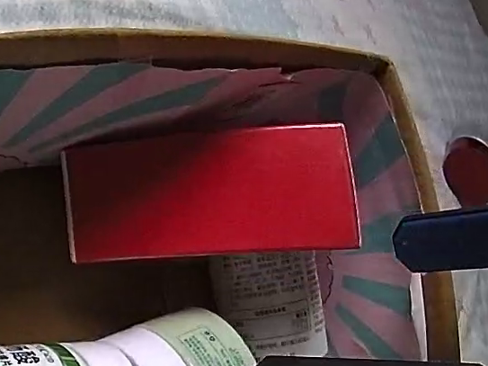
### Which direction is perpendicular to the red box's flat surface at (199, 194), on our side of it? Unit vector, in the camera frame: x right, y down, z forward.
x=0.09, y=-0.24, z=-0.97

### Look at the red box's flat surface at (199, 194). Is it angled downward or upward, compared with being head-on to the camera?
Up

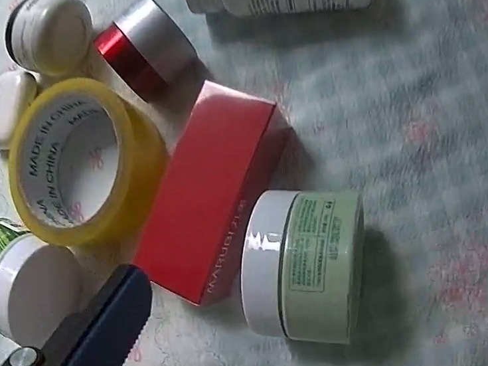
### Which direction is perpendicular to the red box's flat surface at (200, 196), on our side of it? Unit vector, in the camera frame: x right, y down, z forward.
x=-0.26, y=-0.14, z=-0.96

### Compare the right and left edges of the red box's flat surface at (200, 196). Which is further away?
Left

